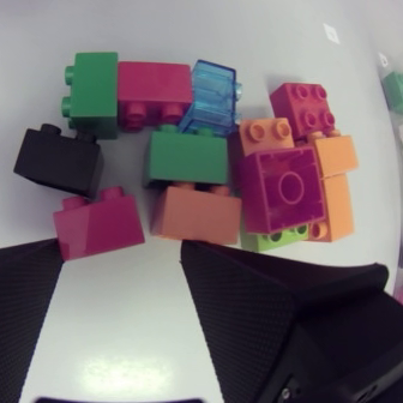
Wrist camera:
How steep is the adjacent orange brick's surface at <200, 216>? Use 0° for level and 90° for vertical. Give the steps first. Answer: Normal (right, down, forward): [0.30, -0.05, -0.95]
Up: [0.30, -0.07, -0.95]
Result: 1°
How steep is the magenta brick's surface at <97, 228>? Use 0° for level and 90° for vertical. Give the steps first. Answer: Normal (right, down, forward): [0.27, -0.04, -0.96]
Up: [0.30, -0.07, -0.95]
Result: 2°
